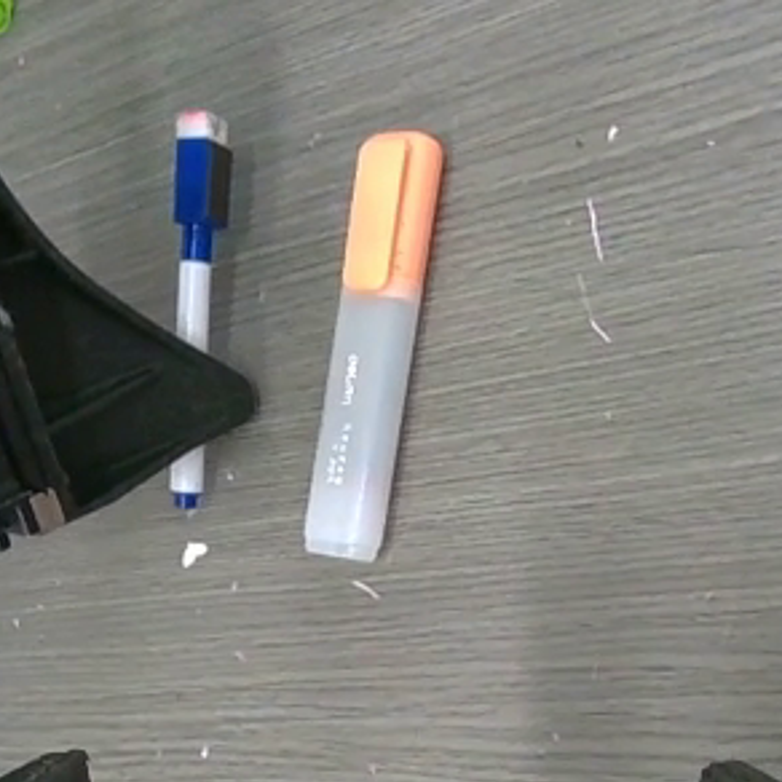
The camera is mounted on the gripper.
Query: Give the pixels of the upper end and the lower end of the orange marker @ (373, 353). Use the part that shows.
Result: (406, 130) and (344, 557)
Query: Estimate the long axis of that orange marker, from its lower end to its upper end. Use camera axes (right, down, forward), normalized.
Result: x=0.15, y=-0.98, z=0.14
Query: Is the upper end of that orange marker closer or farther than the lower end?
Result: farther
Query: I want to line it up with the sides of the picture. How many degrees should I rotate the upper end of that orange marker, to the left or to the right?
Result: turn it 8 deg to the left
